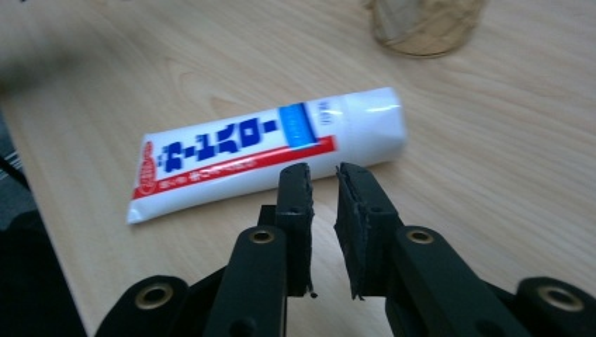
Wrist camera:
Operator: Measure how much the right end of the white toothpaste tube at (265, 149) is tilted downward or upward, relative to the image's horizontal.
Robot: 15° up
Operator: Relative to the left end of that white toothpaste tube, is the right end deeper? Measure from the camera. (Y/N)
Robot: N
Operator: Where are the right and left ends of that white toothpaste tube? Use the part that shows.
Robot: (402, 111) and (117, 189)
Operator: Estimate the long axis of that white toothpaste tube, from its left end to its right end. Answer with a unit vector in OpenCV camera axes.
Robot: x=0.96, y=-0.25, z=-0.13
